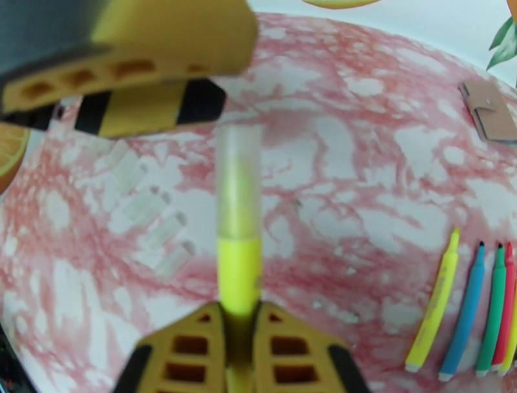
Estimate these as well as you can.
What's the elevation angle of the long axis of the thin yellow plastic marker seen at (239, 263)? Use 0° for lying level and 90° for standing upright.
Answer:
28°
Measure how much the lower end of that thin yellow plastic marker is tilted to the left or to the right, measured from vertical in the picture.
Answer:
To the right by 1°
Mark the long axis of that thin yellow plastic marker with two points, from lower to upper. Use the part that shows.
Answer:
(241, 392) and (238, 127)
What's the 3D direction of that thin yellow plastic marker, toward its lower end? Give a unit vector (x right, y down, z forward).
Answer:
x=0.01, y=1.00, z=0.01
